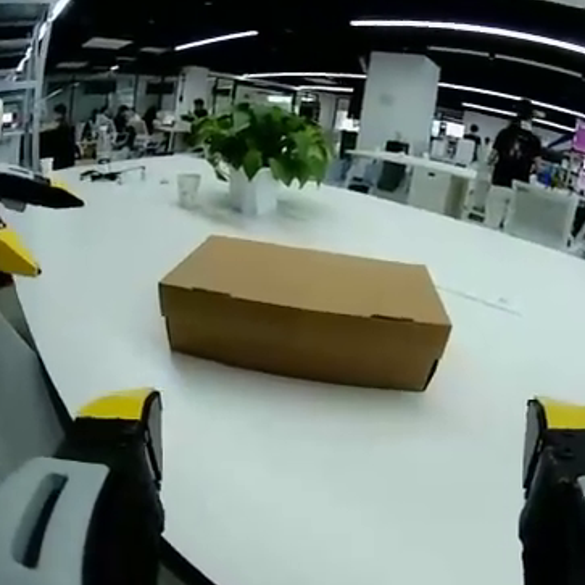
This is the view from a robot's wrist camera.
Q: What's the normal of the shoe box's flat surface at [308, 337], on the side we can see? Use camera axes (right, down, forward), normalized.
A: [-0.18, 0.49, -0.85]
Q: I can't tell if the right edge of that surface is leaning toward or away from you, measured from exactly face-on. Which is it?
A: toward me
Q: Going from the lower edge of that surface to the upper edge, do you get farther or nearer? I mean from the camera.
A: nearer
